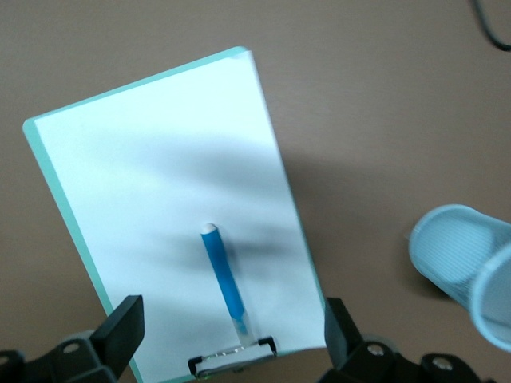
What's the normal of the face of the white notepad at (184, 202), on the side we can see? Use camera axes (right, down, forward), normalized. x=-0.01, y=0.18, z=-0.98
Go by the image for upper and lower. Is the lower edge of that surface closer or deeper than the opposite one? Deeper
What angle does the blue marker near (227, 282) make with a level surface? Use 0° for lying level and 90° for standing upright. 4 degrees
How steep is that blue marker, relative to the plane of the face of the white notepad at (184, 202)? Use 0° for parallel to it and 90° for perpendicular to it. 4 degrees
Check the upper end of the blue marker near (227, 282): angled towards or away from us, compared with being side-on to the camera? Towards
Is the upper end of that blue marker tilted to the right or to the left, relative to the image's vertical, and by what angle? Left by 20 degrees
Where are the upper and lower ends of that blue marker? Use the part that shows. (206, 224) and (249, 345)
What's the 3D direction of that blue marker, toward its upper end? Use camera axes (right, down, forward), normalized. x=-0.28, y=-0.93, z=-0.24
